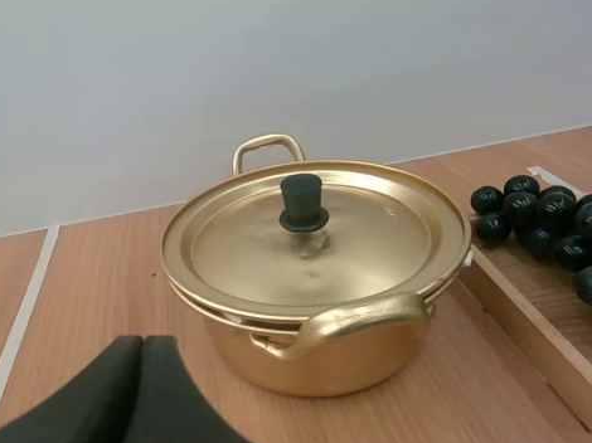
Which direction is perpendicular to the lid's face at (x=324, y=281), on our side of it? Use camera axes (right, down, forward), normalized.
[-0.10, -0.87, -0.48]
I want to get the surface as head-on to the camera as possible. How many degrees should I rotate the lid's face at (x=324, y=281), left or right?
Turn it right by 6 deg.
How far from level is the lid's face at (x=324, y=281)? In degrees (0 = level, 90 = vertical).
2 deg.
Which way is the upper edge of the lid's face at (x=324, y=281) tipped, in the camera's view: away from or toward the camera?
Away.
